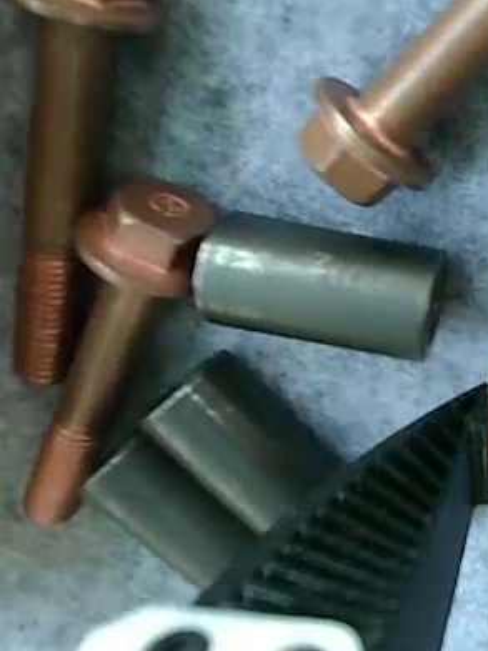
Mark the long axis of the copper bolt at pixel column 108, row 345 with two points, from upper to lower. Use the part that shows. column 170, row 183 and column 41, row 523
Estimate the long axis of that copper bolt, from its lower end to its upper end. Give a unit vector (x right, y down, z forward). x=0.31, y=-0.67, z=-0.68
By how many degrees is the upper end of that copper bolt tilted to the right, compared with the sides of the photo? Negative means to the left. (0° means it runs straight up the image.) 21
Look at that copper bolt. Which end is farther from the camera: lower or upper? lower
